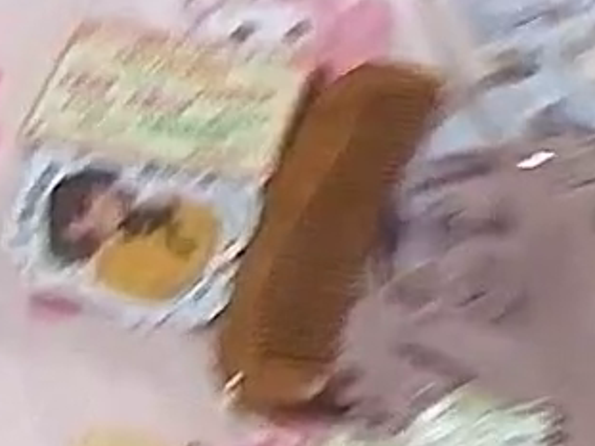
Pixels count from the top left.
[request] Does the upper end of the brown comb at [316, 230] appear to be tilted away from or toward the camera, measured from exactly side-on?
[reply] away
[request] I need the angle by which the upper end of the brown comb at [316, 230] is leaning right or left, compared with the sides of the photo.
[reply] right by 21 degrees
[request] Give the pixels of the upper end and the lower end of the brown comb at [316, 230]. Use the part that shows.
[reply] [392, 49] and [253, 416]
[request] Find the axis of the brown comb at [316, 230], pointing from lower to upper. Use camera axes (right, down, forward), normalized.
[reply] (0.36, -0.81, 0.46)
